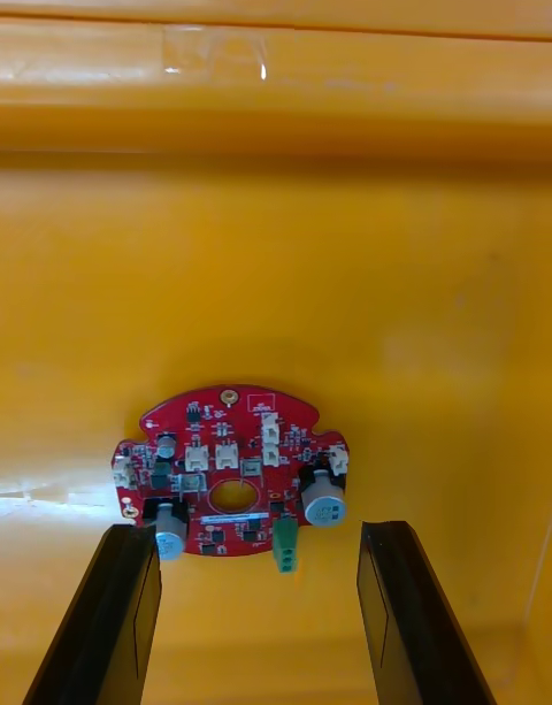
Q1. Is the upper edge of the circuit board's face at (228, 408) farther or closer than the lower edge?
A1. closer

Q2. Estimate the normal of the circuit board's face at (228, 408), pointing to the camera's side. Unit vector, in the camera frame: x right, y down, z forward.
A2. [0.11, 0.49, -0.87]

